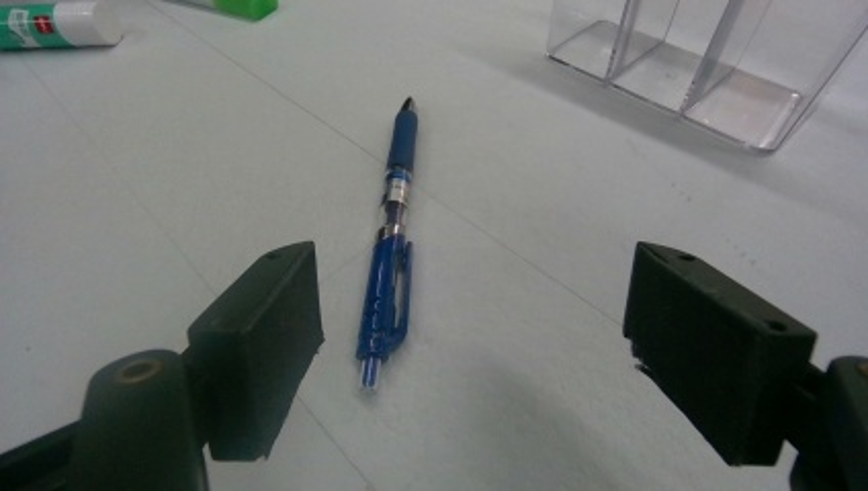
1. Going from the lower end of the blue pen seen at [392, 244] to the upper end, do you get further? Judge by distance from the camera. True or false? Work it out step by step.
Ends: upper [407, 98]; lower [377, 390]
Axis, lower to upper (right, down, forward): (0.03, -0.81, 0.58)
Result: true
